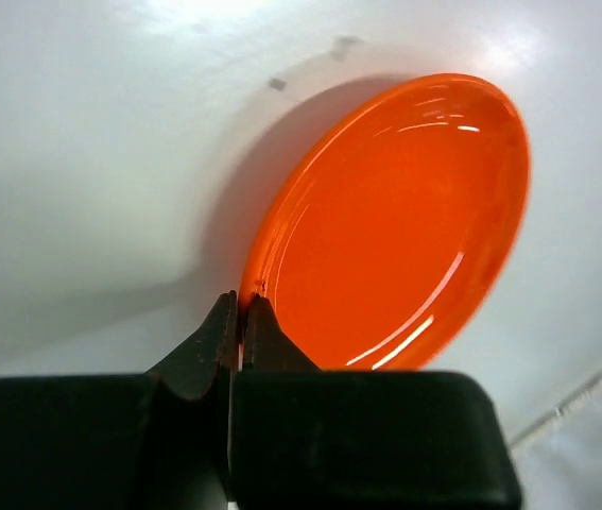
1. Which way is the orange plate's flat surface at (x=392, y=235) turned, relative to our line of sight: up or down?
down
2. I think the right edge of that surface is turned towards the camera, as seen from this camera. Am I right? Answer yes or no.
no
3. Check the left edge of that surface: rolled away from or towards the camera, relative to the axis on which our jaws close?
towards
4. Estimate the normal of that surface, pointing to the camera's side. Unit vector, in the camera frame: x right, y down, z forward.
[0.44, 0.39, -0.81]
